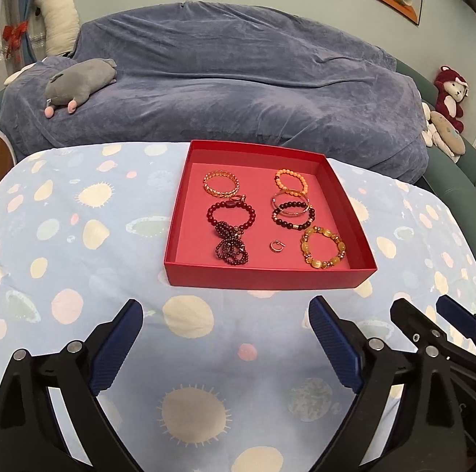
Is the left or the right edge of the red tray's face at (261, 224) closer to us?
The left edge

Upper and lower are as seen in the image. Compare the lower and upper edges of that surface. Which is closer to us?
The lower edge

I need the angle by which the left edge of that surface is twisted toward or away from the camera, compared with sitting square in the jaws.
Toward the camera by 4°

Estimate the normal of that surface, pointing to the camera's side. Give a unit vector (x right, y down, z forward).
x=0.13, y=-0.60, z=-0.79

